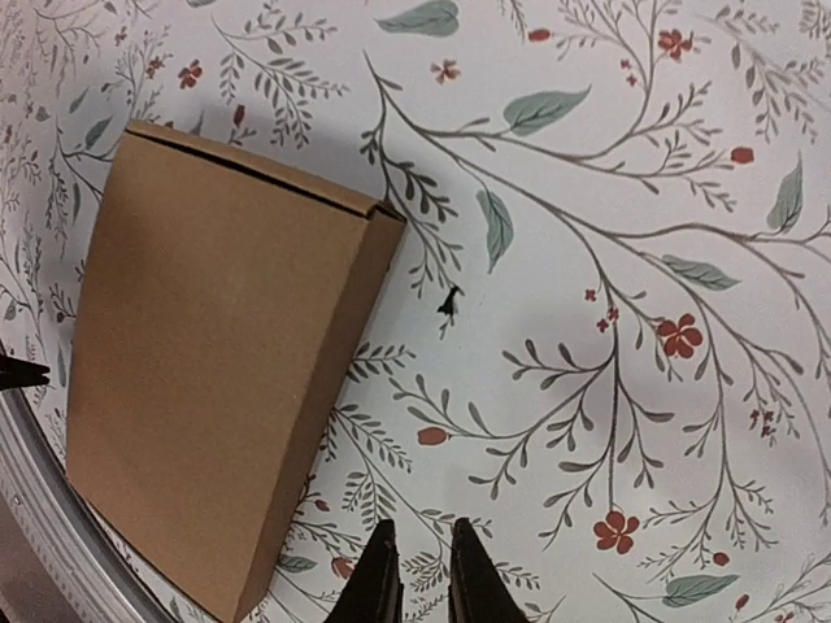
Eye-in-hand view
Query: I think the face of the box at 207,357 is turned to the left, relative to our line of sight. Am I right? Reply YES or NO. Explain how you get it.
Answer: Normal (right, down, forward): [-0.26, 0.06, -0.96]
Result: YES
